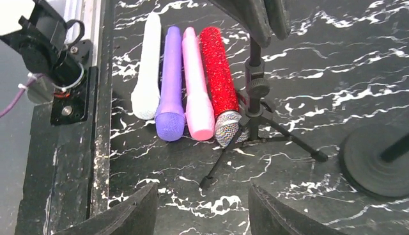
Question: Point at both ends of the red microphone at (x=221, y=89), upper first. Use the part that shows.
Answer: (x=210, y=26) and (x=232, y=145)

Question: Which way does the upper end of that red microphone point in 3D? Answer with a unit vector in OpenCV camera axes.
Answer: [-0.12, -0.82, 0.55]

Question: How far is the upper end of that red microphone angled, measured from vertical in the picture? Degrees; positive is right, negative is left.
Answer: -11

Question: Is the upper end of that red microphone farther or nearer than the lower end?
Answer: farther

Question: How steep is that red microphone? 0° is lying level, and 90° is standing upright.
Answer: 2°

